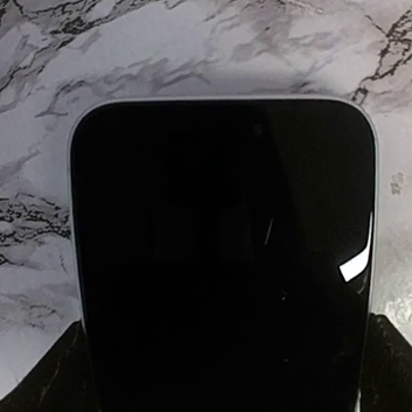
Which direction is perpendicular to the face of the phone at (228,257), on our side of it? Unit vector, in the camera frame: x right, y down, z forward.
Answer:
(-0.07, 0.16, -0.98)
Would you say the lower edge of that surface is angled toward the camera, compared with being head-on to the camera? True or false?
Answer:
False
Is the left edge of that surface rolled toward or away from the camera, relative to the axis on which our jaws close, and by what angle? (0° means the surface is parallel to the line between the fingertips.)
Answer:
1° away
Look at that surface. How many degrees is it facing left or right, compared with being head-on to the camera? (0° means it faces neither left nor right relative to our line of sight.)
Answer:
1° left
